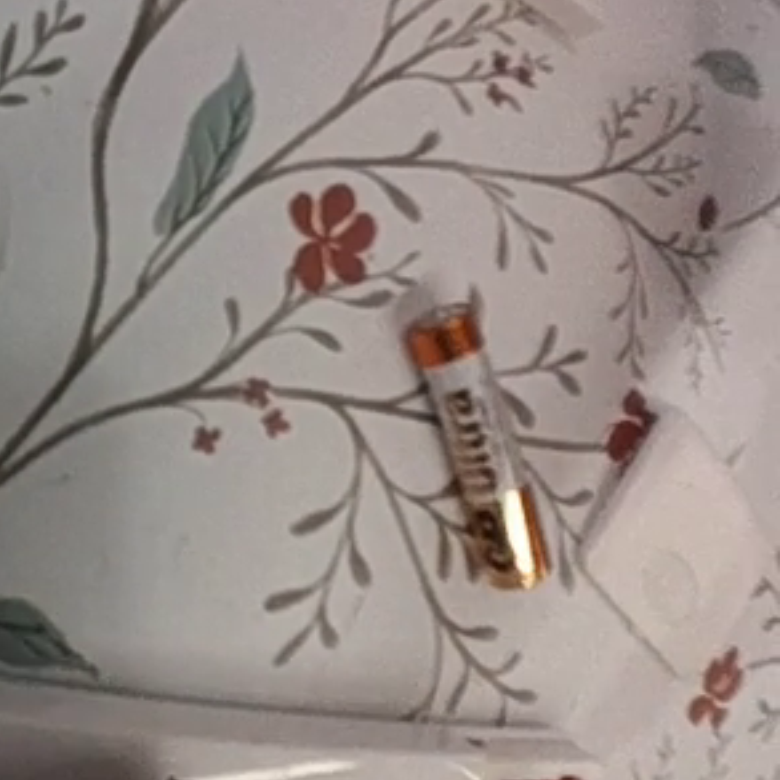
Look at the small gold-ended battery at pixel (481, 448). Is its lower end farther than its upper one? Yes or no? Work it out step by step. Ends: lower (517, 591); upper (436, 309)
Axis, upper to lower (right, down, forward): x=0.32, y=0.91, z=0.26
Result: yes
